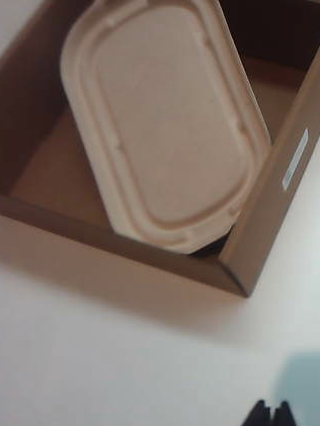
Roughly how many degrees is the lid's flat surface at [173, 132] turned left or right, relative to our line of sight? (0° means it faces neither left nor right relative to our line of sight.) 34 degrees left
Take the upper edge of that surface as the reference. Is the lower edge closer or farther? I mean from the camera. closer
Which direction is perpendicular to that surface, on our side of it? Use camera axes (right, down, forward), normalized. [-0.56, -0.19, -0.81]
